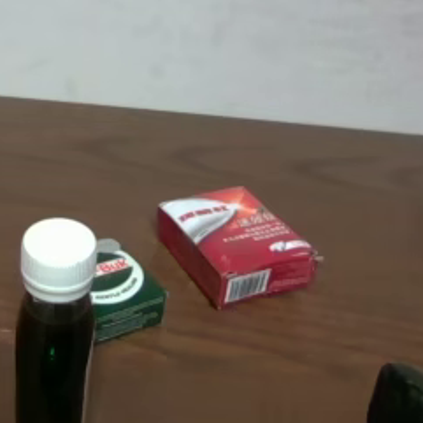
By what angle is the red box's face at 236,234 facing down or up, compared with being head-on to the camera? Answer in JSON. {"direction": "up", "degrees": 51}
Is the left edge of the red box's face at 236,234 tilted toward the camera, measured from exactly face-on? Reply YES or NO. YES
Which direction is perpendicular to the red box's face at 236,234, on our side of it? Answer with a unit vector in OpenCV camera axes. [0.09, -0.79, -0.60]
